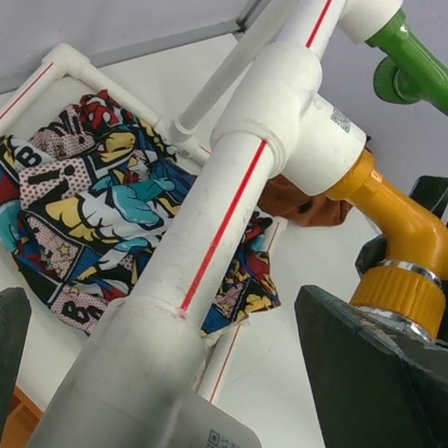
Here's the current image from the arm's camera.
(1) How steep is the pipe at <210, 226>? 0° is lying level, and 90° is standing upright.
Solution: 0 degrees.
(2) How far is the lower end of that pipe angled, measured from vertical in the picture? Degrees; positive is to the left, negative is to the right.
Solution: 28
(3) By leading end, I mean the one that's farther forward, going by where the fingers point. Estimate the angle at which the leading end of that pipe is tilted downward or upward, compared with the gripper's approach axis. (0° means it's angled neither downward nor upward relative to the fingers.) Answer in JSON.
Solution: {"direction": "up", "degrees": 3}
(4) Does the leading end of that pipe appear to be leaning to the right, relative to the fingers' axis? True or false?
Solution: True.
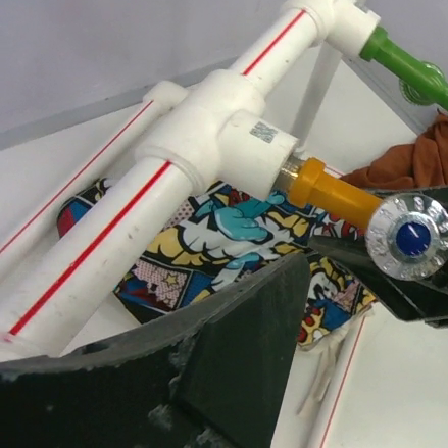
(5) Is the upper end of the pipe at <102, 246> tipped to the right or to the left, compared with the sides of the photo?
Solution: Right.
